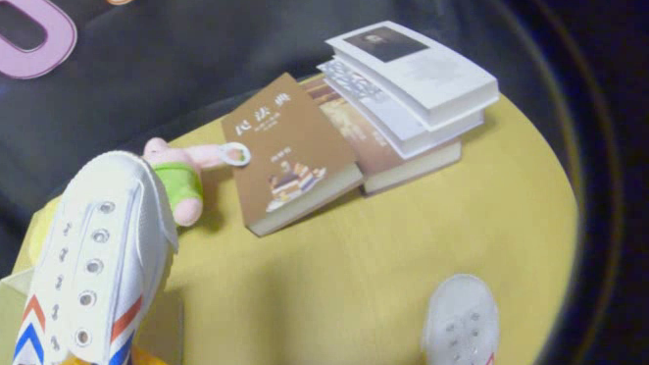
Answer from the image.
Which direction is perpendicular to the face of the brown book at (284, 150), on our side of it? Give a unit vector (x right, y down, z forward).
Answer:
x=-0.41, y=-0.54, z=-0.74
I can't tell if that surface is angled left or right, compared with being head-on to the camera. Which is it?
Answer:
left
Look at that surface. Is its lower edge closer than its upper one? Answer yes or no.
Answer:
yes
